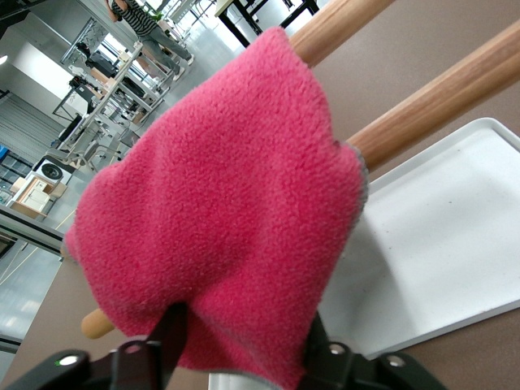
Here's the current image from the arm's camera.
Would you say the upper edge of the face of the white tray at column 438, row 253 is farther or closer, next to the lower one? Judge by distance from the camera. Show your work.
Normal (right, down, forward): x=-0.66, y=-0.54, z=-0.52
Result: Farther

